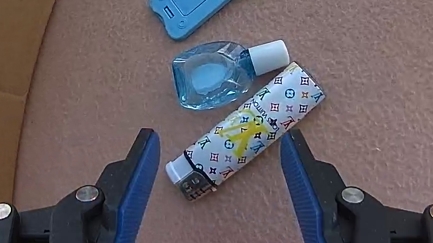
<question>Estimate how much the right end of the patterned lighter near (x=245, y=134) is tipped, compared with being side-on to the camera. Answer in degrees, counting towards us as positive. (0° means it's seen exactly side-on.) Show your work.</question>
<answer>Ends: right (x=311, y=77); left (x=177, y=188)
Axis, left to right (right, down, forward): [0.75, -0.63, -0.17]
Result: 8</answer>
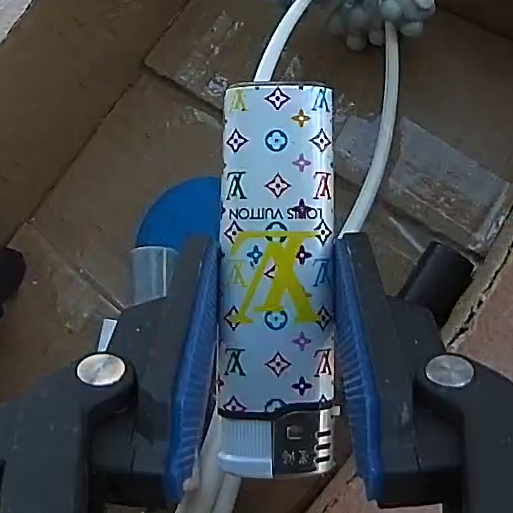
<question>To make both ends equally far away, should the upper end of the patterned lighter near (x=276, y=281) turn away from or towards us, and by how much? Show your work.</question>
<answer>Ends: upper (x=280, y=83); lower (x=270, y=477)
Axis, lower to upper (right, down, forward): [0.03, -1.00, 0.07]
Result: turn it towards us by 2°</answer>
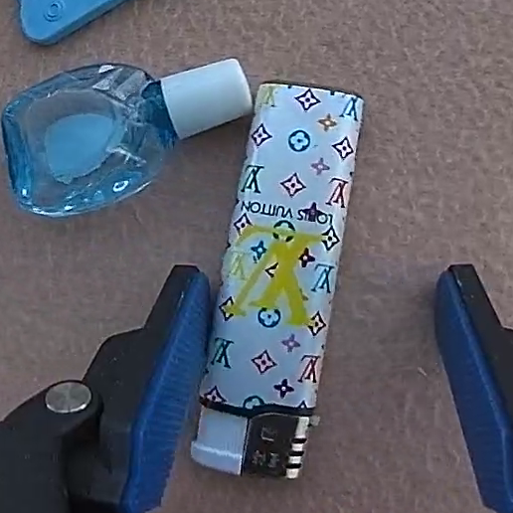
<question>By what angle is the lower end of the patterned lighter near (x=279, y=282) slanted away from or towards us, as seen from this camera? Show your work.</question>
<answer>Ends: lower (x=246, y=476); upper (x=314, y=86)
Axis, upper to lower (right, down, forward): [-0.18, 0.98, -0.03]
Result: 0°</answer>
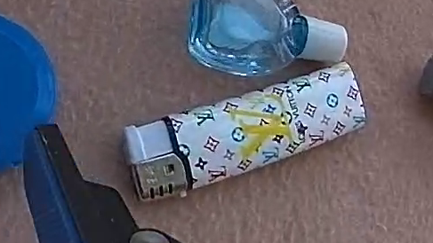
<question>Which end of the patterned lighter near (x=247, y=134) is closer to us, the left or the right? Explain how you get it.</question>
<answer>Ends: right (x=360, y=90); left (x=129, y=170)
Axis, left to right (right, down, forward): [0.91, -0.26, 0.31]
Result: left</answer>
